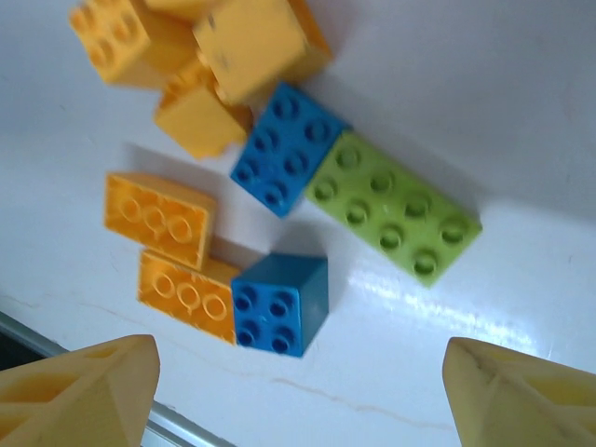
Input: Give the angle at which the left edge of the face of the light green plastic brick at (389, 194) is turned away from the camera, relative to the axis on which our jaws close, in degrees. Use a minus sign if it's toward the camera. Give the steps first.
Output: Normal (right, down, forward): (-0.36, 0.20, -0.91)
Line between the fingertips: (1.00, 0.01, 0.00)
Result: 21
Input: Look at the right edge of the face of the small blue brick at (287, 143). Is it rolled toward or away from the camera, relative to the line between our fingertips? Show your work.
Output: Normal (right, down, forward): (-0.34, 0.22, -0.91)
Line between the fingertips: (1.00, 0.01, 0.00)
Result: toward the camera
